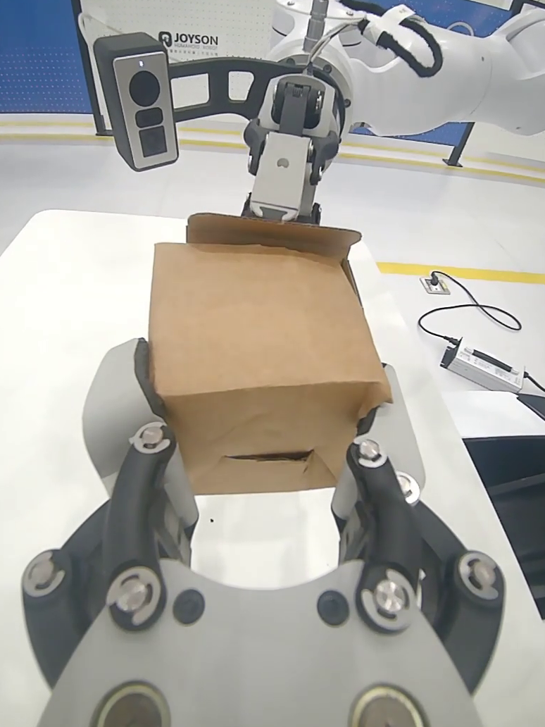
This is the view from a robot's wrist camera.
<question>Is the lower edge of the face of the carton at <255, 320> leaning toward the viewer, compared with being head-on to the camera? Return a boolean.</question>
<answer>true</answer>
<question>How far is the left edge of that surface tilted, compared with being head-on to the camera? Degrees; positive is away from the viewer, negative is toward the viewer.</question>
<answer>-6</answer>
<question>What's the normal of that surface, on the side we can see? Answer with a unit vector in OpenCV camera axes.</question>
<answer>[0.11, -0.63, -0.77]</answer>
